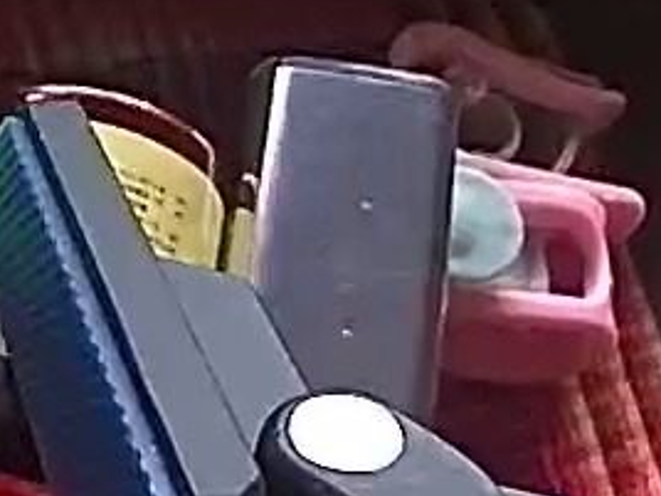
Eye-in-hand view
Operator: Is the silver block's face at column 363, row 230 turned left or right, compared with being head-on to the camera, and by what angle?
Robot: right by 24 degrees
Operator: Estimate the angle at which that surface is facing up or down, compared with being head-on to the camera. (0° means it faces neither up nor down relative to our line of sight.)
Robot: up by 22 degrees
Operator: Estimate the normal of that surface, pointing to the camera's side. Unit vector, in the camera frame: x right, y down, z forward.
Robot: [0.36, -0.34, -0.87]
